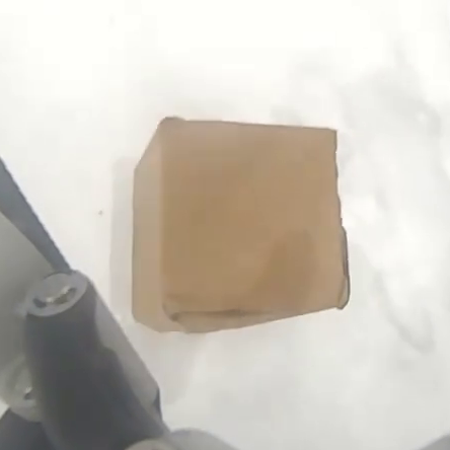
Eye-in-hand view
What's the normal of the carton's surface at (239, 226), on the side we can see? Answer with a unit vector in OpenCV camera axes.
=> [0.26, -0.15, -0.95]
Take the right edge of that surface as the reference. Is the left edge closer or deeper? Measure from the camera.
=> Closer.
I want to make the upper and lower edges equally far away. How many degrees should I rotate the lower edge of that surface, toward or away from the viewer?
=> Turn it 9° away from the viewer.
